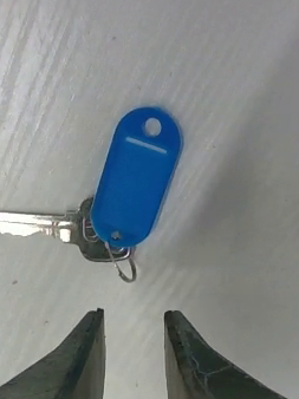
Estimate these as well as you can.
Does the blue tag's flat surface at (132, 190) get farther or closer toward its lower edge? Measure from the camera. farther
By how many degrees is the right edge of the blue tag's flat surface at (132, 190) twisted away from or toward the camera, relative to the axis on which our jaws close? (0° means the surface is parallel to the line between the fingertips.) 6 degrees toward
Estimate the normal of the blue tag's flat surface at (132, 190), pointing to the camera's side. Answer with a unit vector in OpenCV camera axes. x=-0.08, y=0.23, z=-0.97
